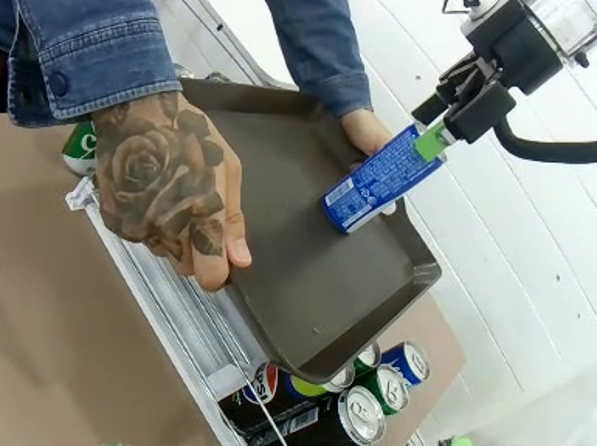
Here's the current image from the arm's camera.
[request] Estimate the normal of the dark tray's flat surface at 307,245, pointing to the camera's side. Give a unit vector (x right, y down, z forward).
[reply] [0.70, -0.54, -0.47]
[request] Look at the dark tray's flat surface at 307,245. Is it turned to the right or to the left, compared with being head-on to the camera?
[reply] Right
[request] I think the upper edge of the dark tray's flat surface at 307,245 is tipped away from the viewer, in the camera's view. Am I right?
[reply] Yes
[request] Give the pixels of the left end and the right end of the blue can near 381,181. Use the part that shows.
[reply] 330,219 and 432,142
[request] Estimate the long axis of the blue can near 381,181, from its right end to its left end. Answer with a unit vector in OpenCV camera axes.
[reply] [-0.71, 0.55, 0.44]
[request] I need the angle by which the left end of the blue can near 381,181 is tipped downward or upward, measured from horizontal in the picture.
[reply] 37 deg down
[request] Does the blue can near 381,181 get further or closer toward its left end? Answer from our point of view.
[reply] Further
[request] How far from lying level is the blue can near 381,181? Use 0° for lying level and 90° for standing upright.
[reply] 87 deg
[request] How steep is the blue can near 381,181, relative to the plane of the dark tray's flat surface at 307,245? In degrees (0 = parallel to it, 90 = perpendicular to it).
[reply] 88 deg
